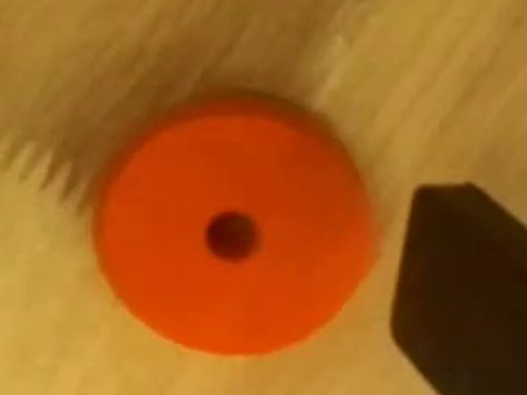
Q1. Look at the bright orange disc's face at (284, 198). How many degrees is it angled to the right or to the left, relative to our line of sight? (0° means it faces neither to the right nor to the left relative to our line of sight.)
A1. 6° to the right

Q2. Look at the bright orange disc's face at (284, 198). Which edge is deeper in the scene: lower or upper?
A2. the lower edge

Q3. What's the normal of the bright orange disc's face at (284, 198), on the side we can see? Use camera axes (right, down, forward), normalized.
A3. [0.08, 0.30, -0.95]

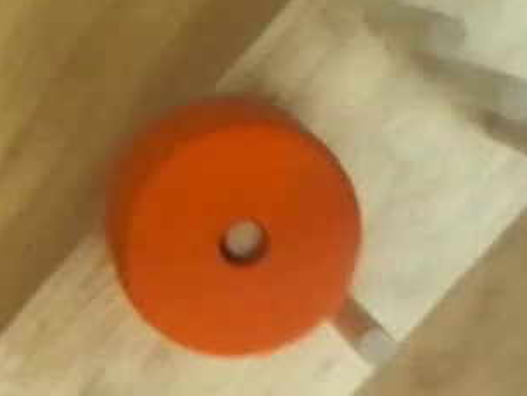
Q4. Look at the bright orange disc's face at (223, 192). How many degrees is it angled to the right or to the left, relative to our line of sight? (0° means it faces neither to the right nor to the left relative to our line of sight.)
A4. 7° to the right

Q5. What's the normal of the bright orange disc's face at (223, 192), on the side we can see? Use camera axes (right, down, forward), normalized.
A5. [0.15, 0.20, -0.97]

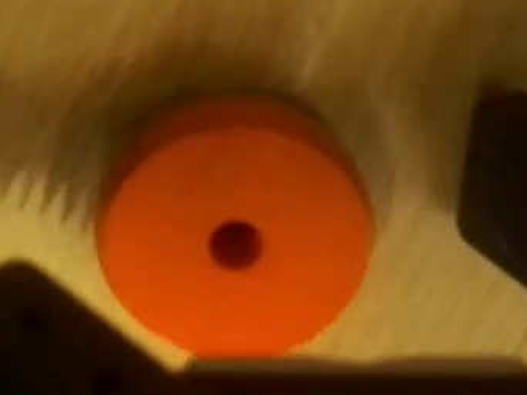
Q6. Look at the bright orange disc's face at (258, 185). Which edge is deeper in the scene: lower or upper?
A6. the lower edge

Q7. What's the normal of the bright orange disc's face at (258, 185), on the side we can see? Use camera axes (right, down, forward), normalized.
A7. [0.12, 0.46, -0.88]

